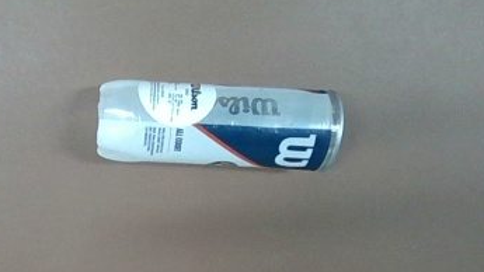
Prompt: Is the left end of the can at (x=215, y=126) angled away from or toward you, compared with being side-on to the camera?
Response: toward

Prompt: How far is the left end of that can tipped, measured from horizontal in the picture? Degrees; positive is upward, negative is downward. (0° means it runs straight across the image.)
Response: 1

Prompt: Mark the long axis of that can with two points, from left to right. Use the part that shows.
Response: (x=98, y=123) and (x=343, y=129)

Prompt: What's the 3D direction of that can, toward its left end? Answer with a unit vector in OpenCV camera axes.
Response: [-0.97, -0.04, -0.23]

